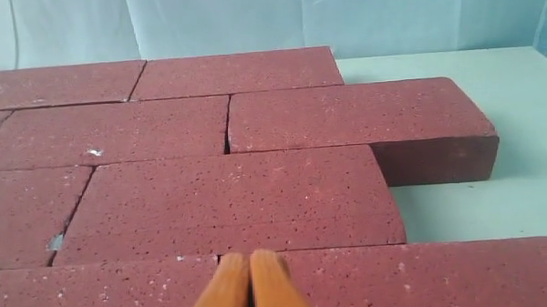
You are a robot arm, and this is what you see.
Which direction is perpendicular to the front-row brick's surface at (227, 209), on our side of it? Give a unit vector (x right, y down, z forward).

(-0.05, -0.83, -0.56)

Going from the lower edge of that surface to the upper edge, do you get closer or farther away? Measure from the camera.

Farther away.

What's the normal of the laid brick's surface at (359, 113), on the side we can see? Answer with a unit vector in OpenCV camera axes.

(-0.05, -0.83, -0.55)

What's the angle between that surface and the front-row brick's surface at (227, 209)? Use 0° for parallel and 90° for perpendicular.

0 deg.

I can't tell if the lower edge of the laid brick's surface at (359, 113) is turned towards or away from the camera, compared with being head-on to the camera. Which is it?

Towards the camera.

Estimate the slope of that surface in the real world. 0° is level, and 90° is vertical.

0 deg.

